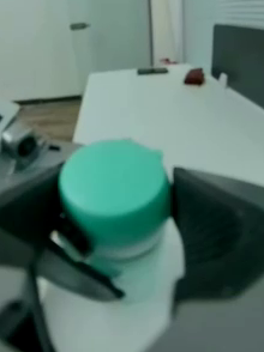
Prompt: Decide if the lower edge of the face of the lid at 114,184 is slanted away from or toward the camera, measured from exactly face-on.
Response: Toward the camera

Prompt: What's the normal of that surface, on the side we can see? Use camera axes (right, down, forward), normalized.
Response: x=0.04, y=-0.49, z=-0.87

